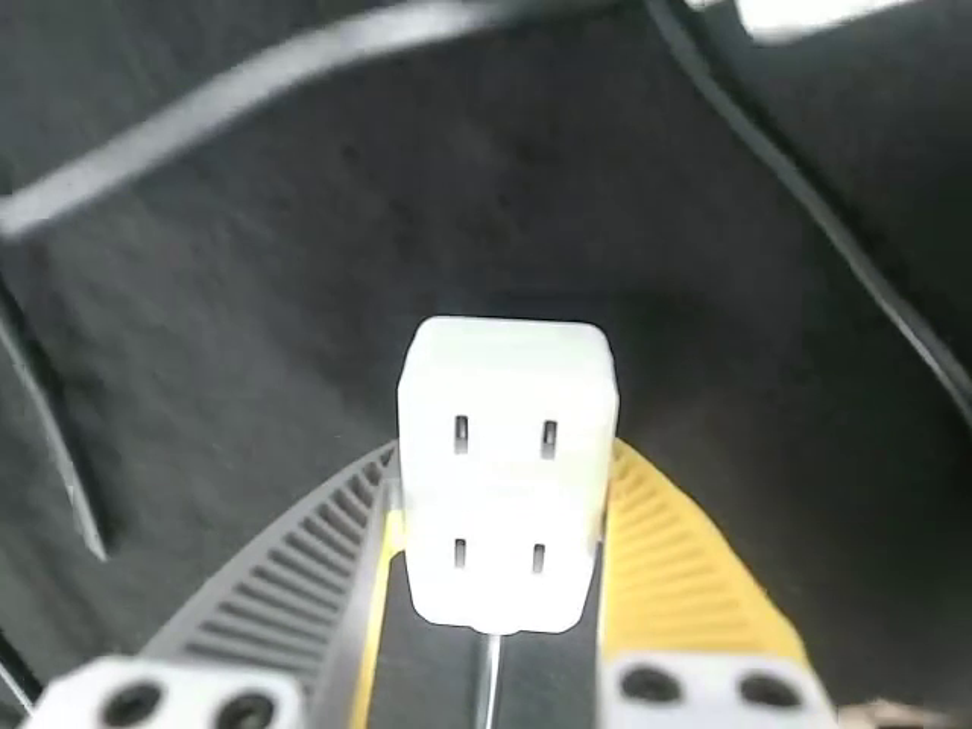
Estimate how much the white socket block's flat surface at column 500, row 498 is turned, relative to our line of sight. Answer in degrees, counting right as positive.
-4

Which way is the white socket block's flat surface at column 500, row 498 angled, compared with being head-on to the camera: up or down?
Down.

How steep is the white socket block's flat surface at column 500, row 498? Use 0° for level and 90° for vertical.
8°.

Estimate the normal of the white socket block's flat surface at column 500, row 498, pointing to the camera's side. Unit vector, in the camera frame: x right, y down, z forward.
(-0.07, 0.48, -0.88)

